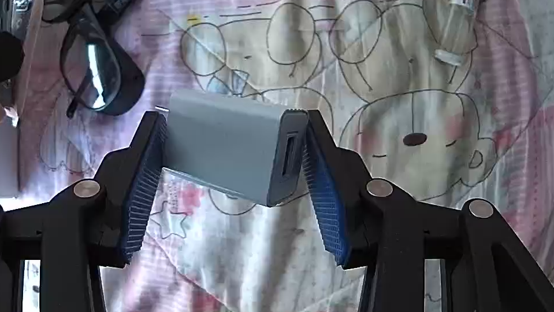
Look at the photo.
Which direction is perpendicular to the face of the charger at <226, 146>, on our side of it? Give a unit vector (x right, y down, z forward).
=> [-0.40, 0.14, -0.90]
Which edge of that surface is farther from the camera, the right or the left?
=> Left
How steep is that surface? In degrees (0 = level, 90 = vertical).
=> 16°
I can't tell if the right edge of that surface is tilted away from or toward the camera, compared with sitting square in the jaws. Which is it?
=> Toward
